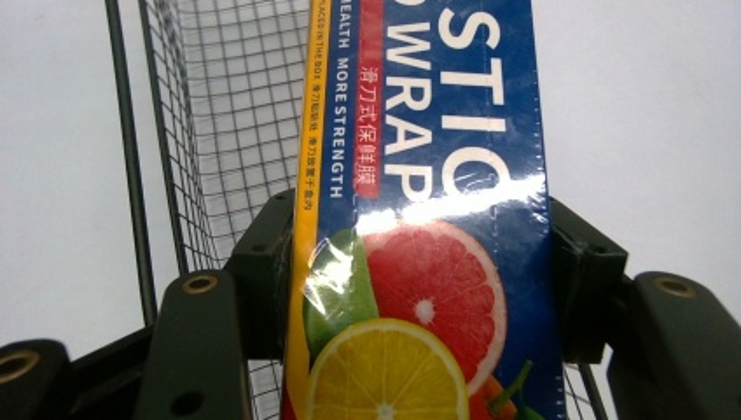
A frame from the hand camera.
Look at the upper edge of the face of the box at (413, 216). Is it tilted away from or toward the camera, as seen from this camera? away
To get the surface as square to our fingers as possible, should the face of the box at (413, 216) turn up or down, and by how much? turn it down by 32°
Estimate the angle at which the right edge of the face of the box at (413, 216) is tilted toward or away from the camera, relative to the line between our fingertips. away by 1°
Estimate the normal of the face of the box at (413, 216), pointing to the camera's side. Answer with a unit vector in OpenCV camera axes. x=0.02, y=-0.24, z=-0.97
